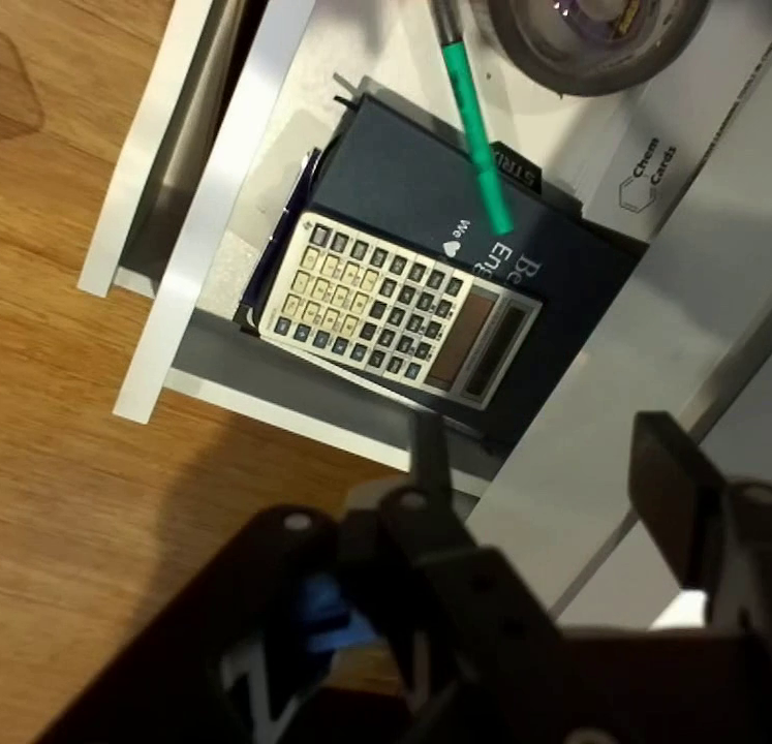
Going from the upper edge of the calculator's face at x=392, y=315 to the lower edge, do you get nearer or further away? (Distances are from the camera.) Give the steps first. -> Normal (right, down, forward): (0.10, 0.48, -0.87)
Result: Further away
